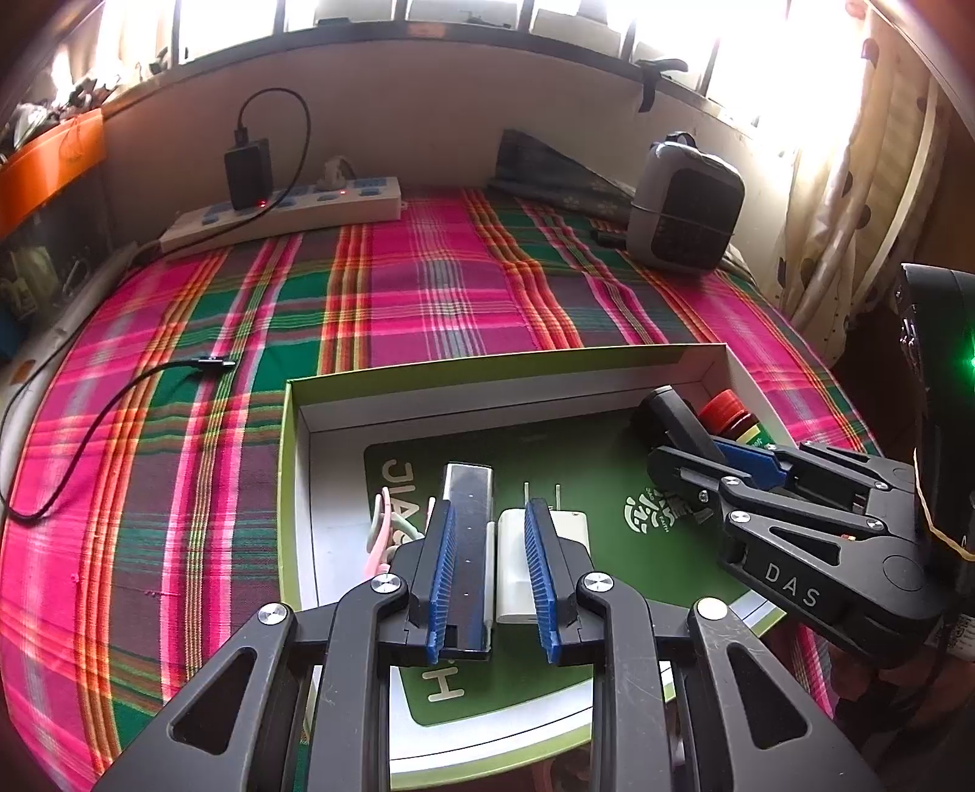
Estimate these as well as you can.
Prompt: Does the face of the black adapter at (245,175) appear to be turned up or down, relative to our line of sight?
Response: Down.

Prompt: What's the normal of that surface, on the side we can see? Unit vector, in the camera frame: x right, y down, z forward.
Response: (0.43, 0.72, -0.54)

